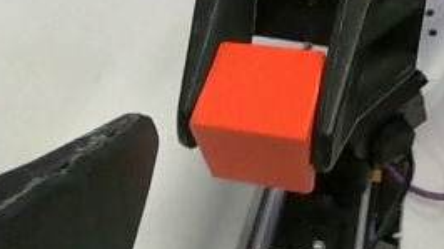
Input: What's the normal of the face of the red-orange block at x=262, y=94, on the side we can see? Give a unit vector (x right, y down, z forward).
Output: (-0.18, -0.53, -0.83)
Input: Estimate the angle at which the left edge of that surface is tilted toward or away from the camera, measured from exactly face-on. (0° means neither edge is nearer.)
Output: 9 degrees away.
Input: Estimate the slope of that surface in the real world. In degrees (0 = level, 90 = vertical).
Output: 30 degrees.
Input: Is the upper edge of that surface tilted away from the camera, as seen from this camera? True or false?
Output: True.
